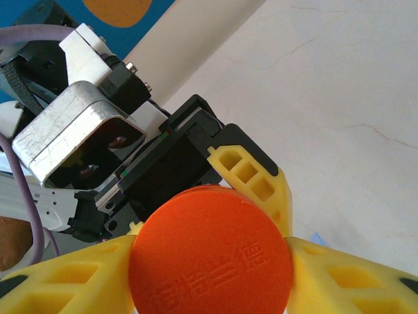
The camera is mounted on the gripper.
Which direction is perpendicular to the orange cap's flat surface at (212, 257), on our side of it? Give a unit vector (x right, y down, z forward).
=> x=0.00, y=-0.11, z=-0.99
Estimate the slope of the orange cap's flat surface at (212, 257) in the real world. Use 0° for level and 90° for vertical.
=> 40 degrees
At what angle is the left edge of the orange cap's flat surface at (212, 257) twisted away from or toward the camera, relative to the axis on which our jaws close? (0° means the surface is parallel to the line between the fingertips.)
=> 0 degrees
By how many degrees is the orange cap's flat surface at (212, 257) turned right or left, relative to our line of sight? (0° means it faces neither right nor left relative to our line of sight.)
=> Right by 1 degree
